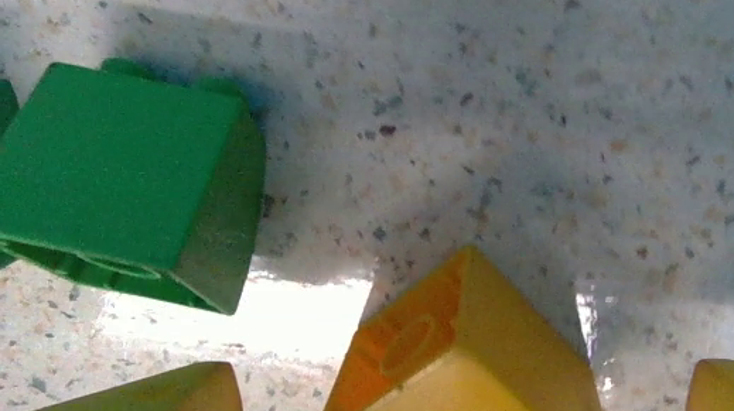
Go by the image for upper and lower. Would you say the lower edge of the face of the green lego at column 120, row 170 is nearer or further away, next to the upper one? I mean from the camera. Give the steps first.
Normal (right, down, forward): (-0.03, -0.40, -0.92)
Result: nearer
